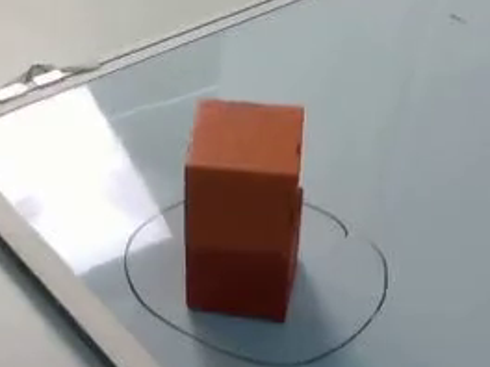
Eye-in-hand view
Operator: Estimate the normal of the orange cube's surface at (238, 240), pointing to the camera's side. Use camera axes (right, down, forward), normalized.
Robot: [-0.08, 0.69, -0.72]
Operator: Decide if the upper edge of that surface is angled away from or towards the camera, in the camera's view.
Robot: towards
